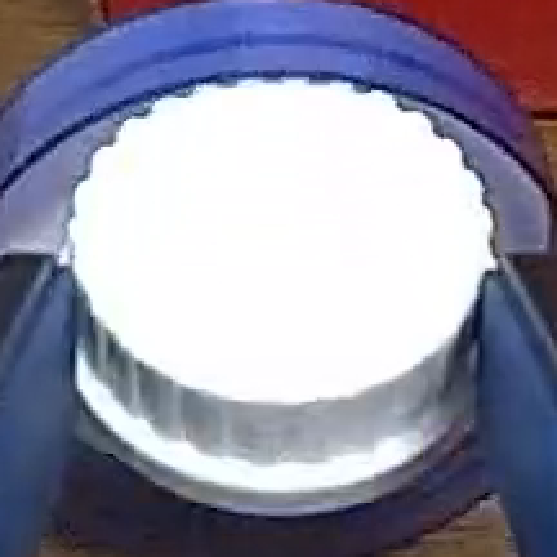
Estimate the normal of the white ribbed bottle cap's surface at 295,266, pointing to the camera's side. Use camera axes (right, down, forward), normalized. x=0.00, y=-0.51, z=-0.86
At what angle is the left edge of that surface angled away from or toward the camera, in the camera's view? 0 degrees
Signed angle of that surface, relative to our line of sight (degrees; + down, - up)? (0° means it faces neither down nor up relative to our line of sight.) -31
